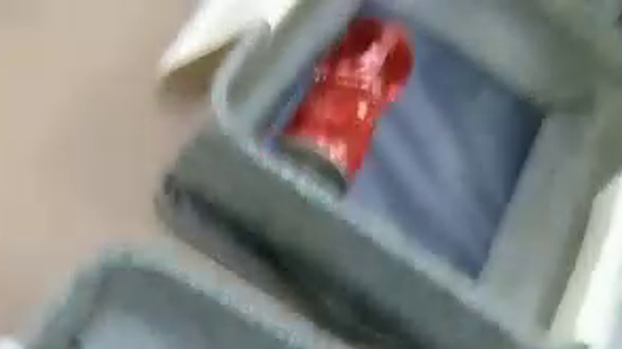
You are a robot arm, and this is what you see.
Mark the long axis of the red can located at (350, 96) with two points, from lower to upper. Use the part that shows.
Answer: (308, 169) and (394, 24)
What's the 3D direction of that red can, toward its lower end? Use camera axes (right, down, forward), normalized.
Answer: x=-0.39, y=0.69, z=-0.61
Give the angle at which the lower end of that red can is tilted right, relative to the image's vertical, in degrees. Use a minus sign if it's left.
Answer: -31
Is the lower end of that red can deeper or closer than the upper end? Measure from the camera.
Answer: closer
